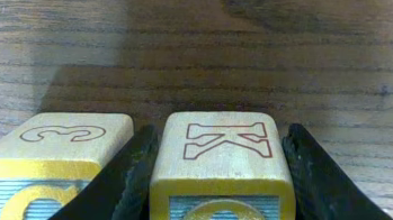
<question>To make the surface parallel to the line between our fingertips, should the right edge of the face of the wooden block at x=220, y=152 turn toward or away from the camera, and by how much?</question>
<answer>Turn it 1 degree away from the camera</answer>
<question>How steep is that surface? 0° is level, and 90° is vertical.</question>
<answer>81 degrees</answer>
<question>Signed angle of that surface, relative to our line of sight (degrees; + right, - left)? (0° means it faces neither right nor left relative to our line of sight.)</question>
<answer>0</answer>
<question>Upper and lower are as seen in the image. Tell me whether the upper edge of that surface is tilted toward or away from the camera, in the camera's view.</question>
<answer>Away from the camera</answer>
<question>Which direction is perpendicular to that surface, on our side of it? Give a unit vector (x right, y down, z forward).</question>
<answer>(-0.03, -0.89, -0.45)</answer>
